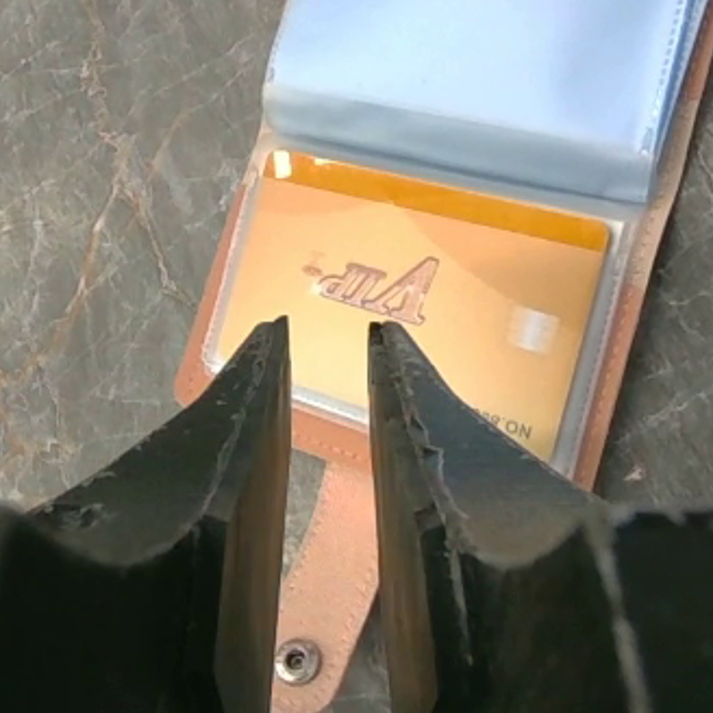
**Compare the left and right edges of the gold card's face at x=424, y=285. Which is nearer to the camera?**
right

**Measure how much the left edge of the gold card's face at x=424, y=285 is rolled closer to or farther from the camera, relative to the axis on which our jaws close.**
25 degrees farther

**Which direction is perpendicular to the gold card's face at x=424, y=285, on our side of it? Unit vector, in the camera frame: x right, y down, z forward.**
x=-0.40, y=0.03, z=-0.92

